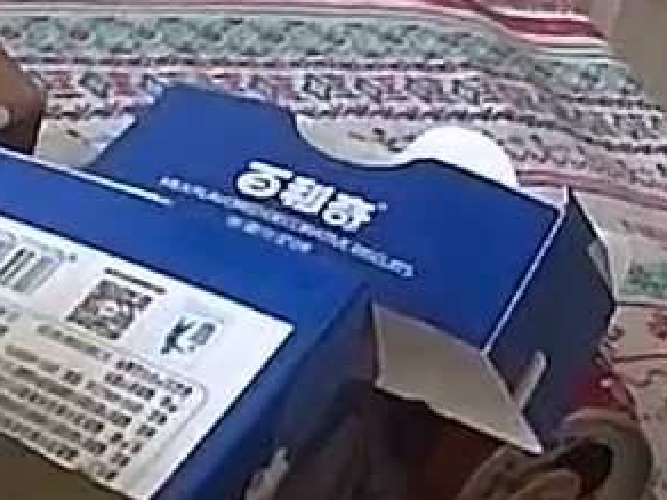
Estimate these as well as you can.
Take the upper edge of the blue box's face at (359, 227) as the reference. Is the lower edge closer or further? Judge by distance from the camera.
Closer
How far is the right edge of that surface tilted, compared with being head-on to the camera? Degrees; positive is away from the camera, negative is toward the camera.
8
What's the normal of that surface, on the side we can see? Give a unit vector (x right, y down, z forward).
x=0.07, y=-0.77, z=-0.64
